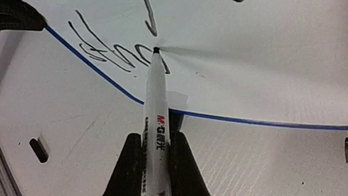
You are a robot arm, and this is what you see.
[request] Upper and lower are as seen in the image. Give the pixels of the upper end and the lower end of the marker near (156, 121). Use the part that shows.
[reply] (156, 48) and (155, 195)
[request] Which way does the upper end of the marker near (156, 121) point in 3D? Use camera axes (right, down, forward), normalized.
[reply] x=-0.05, y=-0.70, z=0.71
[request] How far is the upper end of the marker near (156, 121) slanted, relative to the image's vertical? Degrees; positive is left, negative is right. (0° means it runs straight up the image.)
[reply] 0
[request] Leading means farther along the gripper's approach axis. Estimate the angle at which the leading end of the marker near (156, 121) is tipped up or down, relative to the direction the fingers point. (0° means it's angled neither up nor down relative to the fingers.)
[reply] 1° down
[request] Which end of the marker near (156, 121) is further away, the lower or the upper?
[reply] the upper end
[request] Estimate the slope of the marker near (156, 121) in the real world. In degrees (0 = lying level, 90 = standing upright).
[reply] 24°
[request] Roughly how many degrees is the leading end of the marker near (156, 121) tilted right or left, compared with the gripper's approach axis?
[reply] 0°
